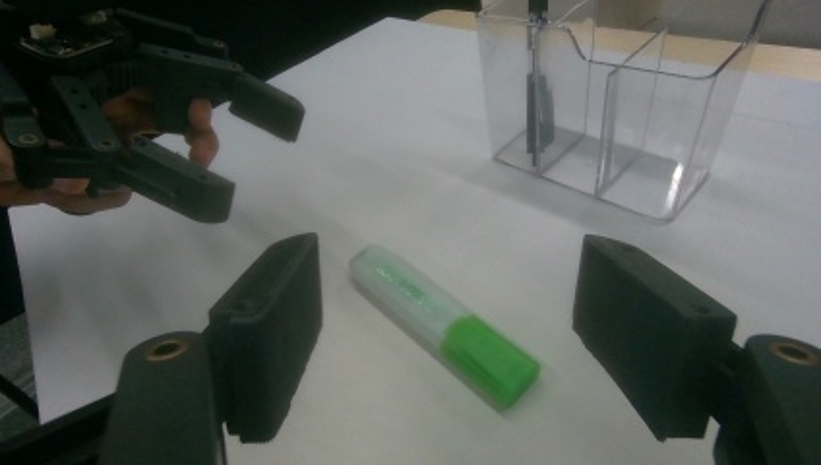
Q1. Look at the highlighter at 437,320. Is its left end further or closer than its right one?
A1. Further

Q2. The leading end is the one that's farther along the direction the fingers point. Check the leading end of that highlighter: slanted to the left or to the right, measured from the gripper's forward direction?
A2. Left

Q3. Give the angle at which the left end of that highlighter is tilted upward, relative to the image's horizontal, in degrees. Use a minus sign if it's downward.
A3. 40

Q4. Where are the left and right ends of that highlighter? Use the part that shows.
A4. 357,253 and 524,394

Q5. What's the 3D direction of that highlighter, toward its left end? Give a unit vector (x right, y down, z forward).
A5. (-0.64, -0.44, 0.63)

